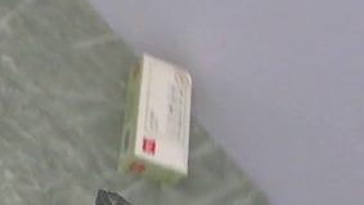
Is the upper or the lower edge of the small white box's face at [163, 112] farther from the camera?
upper
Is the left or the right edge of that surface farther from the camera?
right
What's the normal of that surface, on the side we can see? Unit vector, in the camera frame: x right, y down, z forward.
[0.55, -0.45, -0.70]
